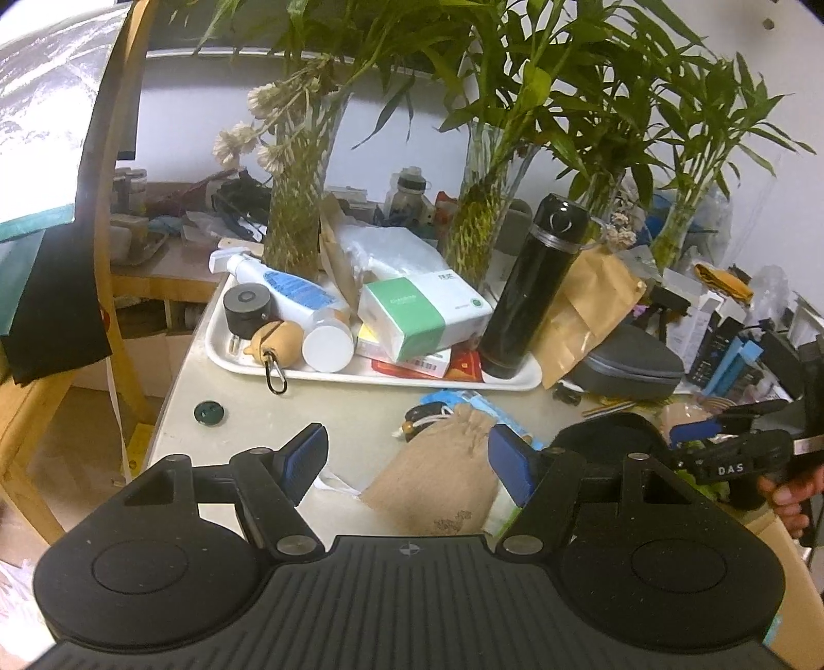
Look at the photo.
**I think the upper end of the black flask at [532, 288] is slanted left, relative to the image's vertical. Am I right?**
No.

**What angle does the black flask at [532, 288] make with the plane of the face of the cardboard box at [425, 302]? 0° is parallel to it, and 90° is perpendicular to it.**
80 deg.

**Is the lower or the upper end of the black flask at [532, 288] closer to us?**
Upper.

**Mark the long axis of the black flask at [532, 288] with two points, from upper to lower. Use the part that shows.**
[571, 202] and [488, 374]

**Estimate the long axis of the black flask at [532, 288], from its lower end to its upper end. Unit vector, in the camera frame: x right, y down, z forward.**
x=0.28, y=-0.79, z=-0.54

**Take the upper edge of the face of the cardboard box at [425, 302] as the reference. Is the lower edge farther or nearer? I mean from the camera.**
Nearer.

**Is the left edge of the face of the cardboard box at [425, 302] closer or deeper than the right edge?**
Closer.

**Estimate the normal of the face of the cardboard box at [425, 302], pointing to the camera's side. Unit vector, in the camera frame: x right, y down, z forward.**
x=0.23, y=-0.70, z=-0.68

